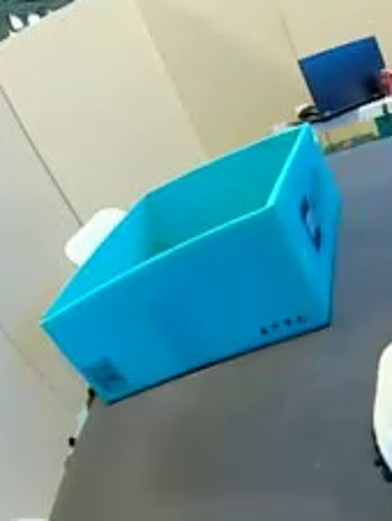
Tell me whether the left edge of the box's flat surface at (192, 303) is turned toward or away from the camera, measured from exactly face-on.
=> away
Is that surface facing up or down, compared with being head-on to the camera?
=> down
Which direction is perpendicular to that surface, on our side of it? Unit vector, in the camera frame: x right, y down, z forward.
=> x=-0.22, y=0.49, z=-0.84
